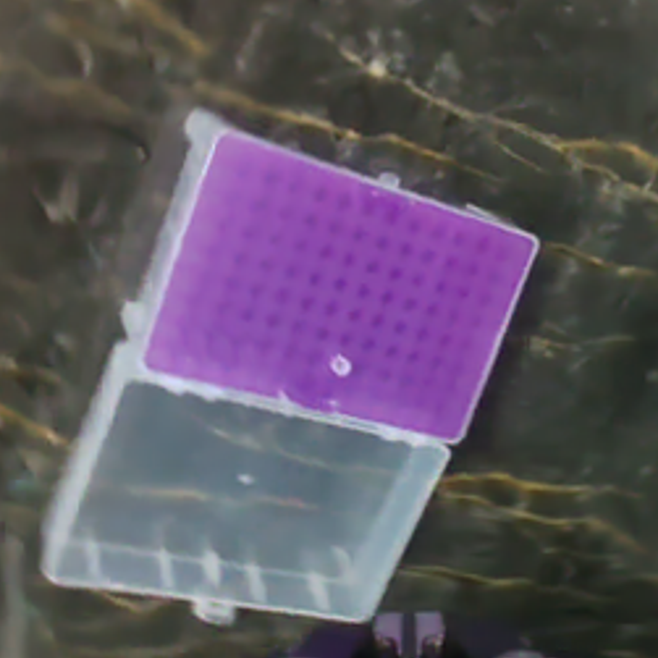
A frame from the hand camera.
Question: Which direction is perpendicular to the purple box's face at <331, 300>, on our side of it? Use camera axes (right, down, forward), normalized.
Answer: [0.29, 0.32, -0.90]

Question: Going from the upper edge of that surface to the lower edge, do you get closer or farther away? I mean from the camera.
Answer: farther away

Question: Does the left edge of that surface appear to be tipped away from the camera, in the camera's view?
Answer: no

